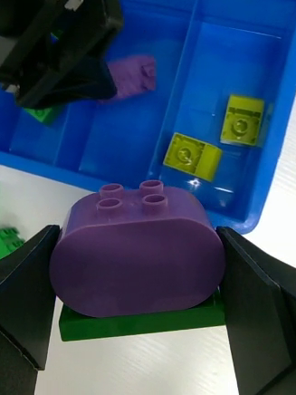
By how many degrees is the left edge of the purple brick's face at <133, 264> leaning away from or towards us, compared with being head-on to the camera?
0°
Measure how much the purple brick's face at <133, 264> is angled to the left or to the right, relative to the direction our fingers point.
To the right by 2°
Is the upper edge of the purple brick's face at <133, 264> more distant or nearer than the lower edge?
Nearer
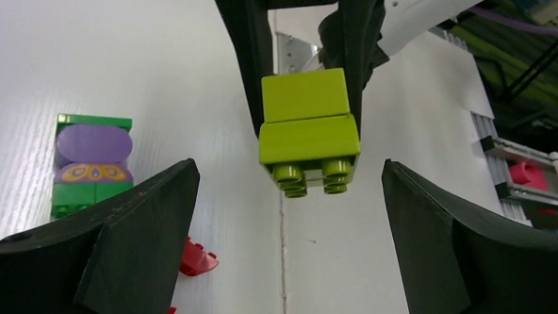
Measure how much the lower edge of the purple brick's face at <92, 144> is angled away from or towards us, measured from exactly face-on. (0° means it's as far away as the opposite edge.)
Towards us by 24°
